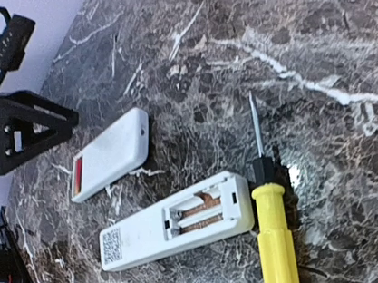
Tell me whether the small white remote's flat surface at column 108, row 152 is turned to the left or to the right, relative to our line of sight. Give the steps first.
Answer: Normal (right, down, forward): [-0.69, -0.29, -0.66]
Result: left
